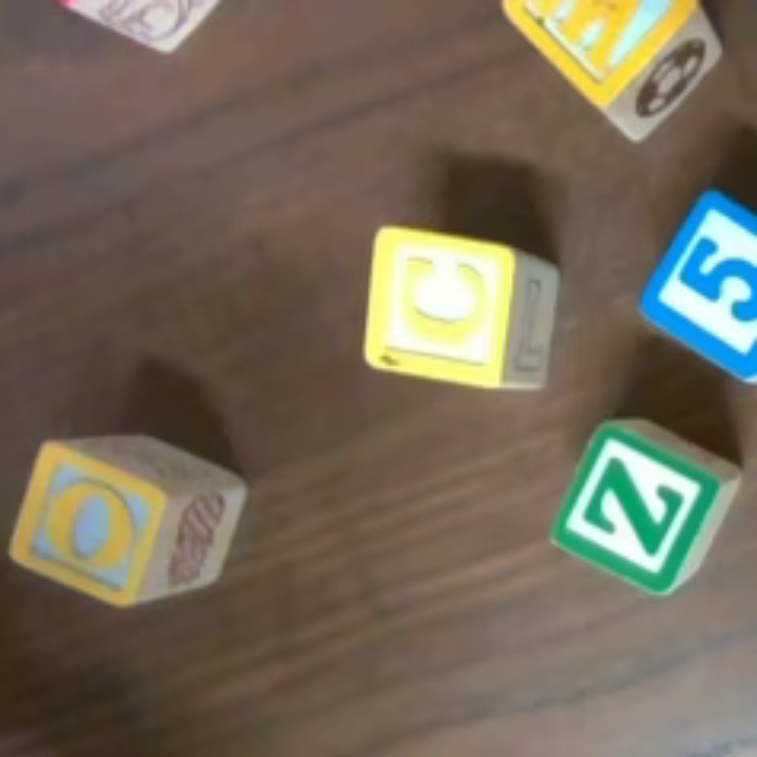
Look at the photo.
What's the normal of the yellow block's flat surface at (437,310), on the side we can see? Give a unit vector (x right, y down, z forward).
(-0.45, 0.01, -0.90)
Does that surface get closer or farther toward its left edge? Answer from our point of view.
Farther.
